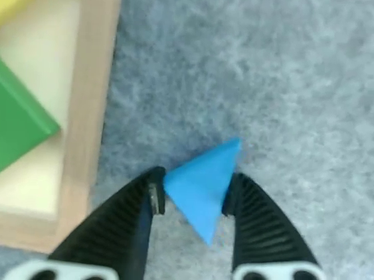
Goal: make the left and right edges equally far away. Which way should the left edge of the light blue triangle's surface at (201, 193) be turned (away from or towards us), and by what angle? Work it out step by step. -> Normal (right, down, forward): [0.02, 0.31, -0.95]
Result: Turn it 4° away from us.
